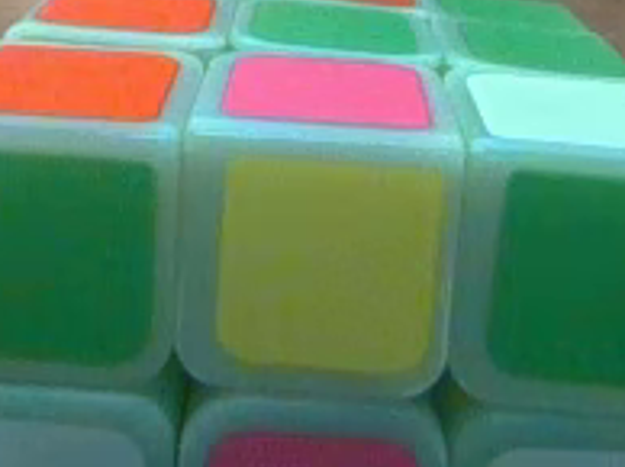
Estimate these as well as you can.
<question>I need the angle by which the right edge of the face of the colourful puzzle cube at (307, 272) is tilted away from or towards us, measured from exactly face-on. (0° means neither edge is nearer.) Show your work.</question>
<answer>Normal (right, down, forward): (0.04, 0.42, -0.90)
Result: away from us by 2°</answer>
